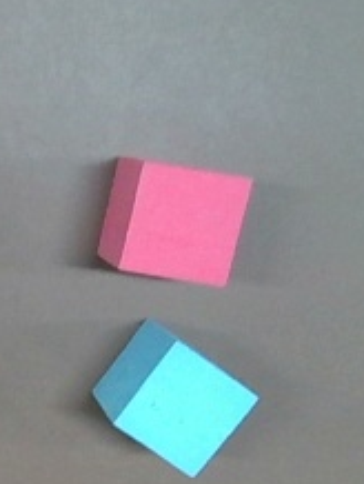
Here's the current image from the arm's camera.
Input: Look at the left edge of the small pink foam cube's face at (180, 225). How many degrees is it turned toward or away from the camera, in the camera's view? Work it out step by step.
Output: Normal (right, down, forward): (0.26, 0.12, -0.96)
Result: 15° toward the camera
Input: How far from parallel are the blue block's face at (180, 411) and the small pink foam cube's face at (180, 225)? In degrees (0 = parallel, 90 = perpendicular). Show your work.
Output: Normal (right, down, forward): (0.26, 0.10, -0.96)
Other normal: (0.26, 0.12, -0.96)
Result: 1°
